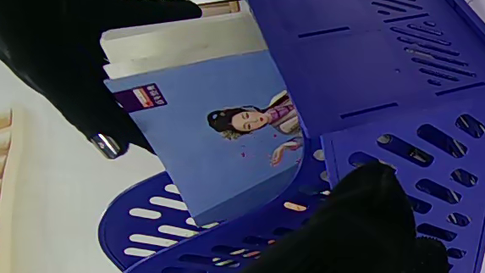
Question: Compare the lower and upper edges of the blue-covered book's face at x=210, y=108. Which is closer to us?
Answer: upper

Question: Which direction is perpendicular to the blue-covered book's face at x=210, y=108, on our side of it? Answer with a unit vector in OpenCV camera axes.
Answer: x=0.18, y=0.72, z=-0.67

